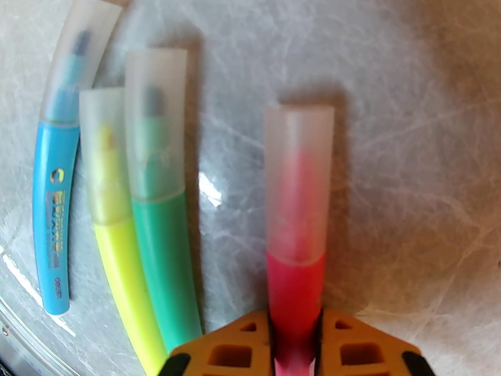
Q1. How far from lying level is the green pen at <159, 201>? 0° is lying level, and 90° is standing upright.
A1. 3°

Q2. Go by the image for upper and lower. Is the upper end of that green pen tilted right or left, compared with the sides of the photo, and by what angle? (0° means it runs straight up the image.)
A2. 5° left

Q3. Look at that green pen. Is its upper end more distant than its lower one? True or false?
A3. False

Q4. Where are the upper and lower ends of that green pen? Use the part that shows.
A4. <158, 48> and <185, 350>

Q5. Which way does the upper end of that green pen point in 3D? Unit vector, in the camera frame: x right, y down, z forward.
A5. x=0.02, y=-0.95, z=-0.32

